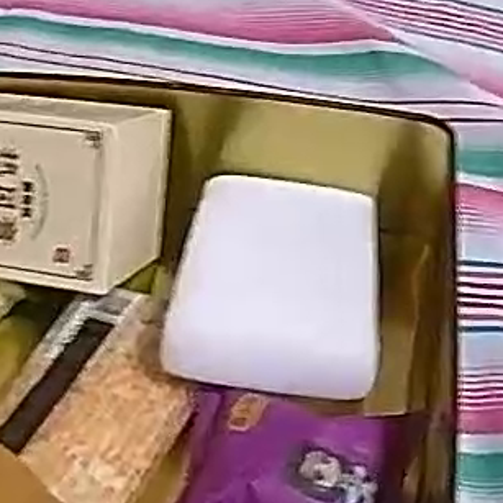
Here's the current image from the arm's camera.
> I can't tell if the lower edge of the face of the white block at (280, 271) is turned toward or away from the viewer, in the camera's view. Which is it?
toward
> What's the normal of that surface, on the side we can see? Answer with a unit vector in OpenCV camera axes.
[0.06, -0.85, -0.52]
